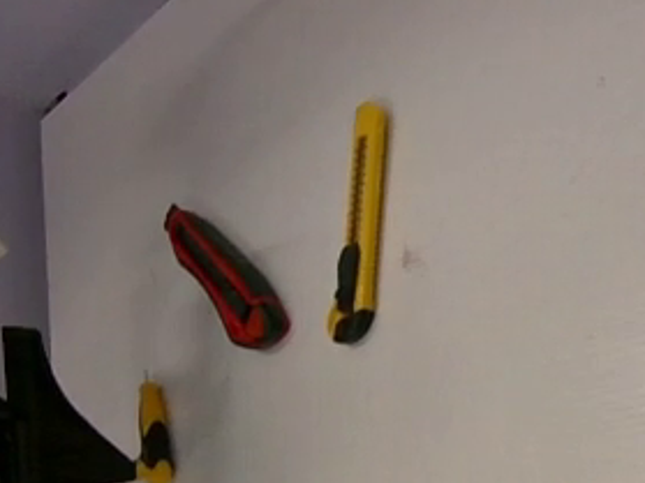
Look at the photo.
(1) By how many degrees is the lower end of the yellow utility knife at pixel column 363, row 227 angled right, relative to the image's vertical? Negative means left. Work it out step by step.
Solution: Ends: lower column 353, row 344; upper column 374, row 103
Result: -5
